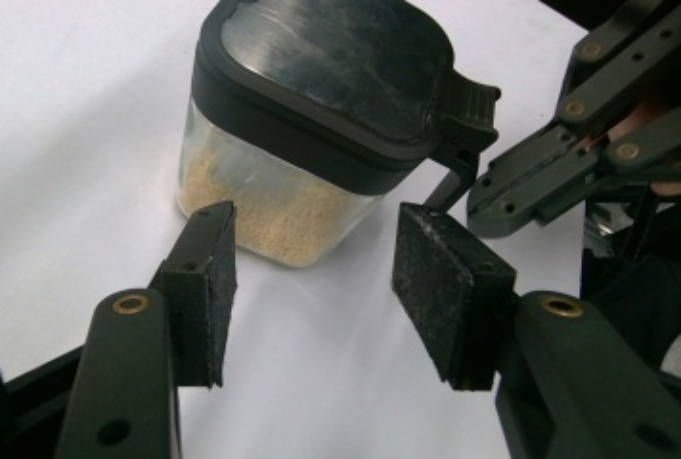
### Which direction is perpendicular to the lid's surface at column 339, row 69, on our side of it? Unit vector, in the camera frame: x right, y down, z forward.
(0.40, -0.41, -0.82)

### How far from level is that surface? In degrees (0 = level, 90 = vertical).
2°

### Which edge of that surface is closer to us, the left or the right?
The left edge

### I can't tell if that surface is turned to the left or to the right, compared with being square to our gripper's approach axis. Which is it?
To the right

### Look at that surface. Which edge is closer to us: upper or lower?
The lower edge

